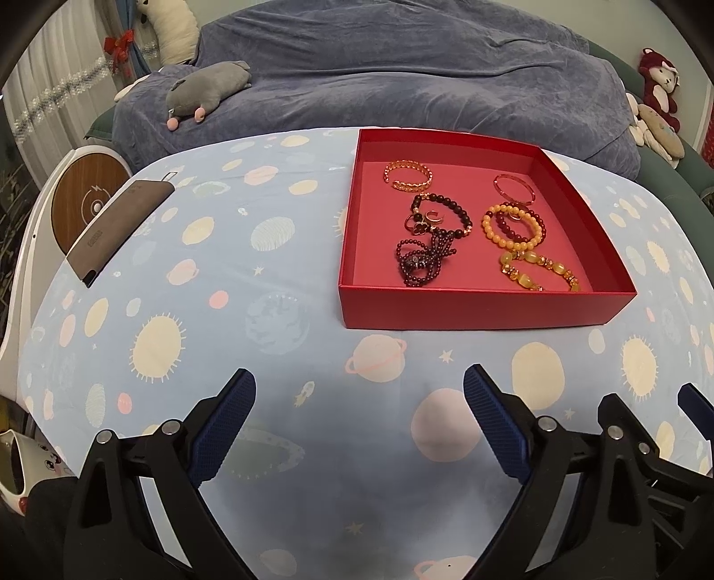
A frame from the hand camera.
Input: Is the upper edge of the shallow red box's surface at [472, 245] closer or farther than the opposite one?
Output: farther
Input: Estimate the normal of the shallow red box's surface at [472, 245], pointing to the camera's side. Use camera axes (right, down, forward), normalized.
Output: [-0.06, -0.57, -0.82]
